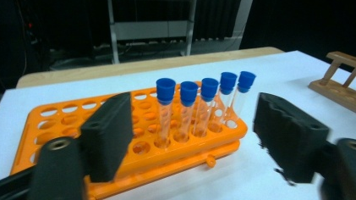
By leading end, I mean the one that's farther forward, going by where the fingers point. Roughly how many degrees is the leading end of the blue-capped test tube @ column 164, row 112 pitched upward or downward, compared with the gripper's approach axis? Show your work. Ends: lower column 162, row 147; upper column 166, row 78
Axis, upper to lower (right, down, forward): x=-0.08, y=0.75, z=0.65
Fingers: x=-0.01, y=-0.31, z=0.95
Result: Downward by 67 degrees
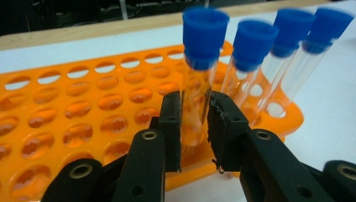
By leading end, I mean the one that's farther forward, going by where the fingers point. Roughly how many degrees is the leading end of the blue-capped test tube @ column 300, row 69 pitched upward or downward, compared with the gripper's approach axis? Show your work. Ends: lower column 272, row 116; upper column 337, row 10
Axis, upper to lower (right, down, forward): x=0.03, y=0.65, z=0.76
Fingers: x=0.00, y=-0.30, z=0.95
Result: Downward by 58 degrees
